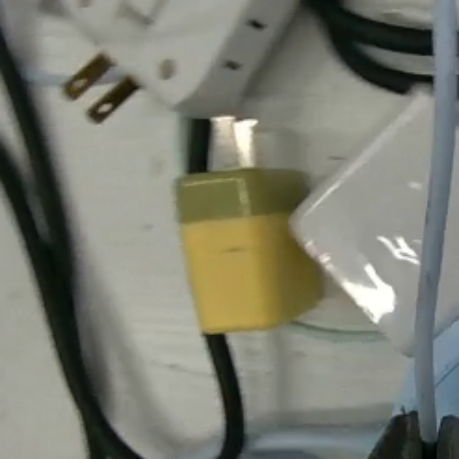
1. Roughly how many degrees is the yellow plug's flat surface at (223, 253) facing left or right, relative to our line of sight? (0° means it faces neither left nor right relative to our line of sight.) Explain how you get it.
Normal (right, down, forward): x=-0.47, y=0.13, z=-0.87
Result: left by 29 degrees
